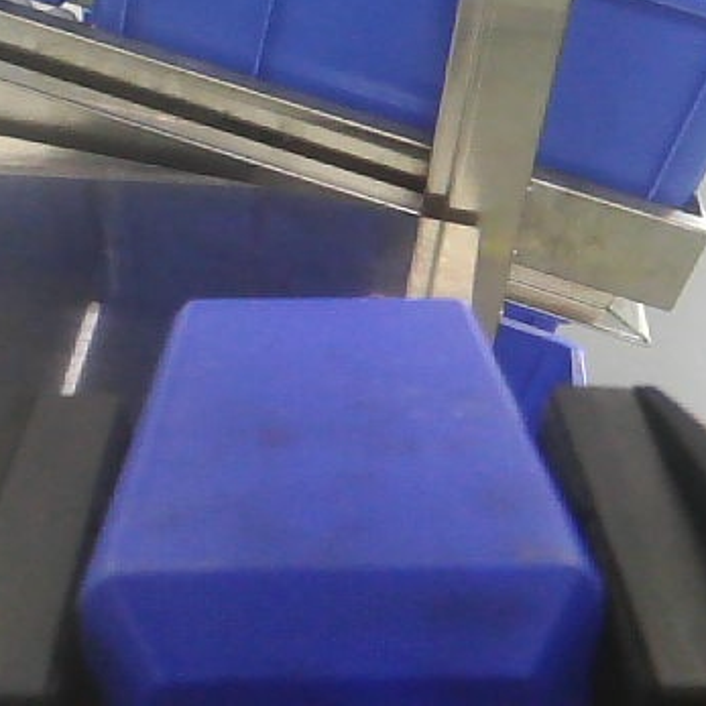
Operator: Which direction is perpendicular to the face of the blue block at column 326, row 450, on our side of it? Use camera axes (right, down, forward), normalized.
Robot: [0.00, -0.87, -0.49]
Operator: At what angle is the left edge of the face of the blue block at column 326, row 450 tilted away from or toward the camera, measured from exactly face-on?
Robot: away from the camera by 1 deg
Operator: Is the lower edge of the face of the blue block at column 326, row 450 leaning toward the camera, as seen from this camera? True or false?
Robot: true
